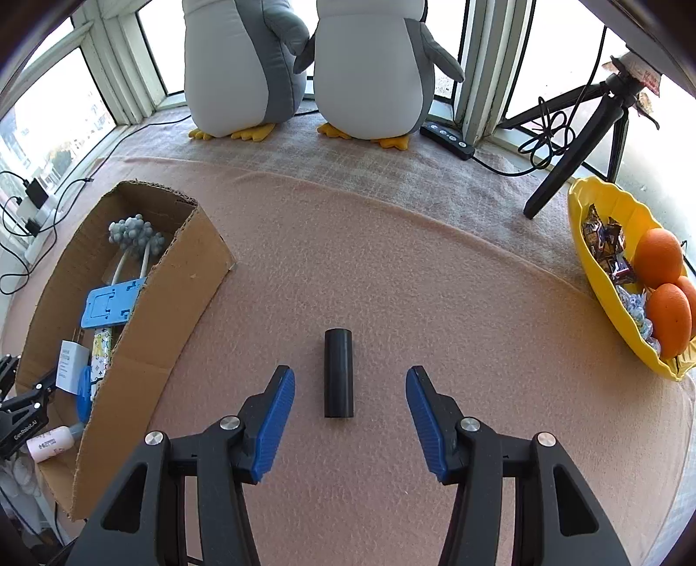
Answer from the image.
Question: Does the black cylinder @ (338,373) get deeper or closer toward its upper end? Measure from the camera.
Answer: deeper

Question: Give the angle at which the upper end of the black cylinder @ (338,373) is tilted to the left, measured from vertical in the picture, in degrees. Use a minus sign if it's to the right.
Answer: 2

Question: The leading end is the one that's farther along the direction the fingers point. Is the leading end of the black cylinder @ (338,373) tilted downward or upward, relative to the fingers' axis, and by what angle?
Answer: up by 52°

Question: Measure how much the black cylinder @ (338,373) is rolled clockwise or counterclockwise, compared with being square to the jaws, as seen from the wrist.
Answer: CCW by 4°

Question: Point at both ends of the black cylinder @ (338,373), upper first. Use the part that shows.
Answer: (336,328) and (340,418)

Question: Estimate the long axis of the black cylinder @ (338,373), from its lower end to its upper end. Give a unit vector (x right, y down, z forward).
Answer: (-0.05, -0.89, 0.46)

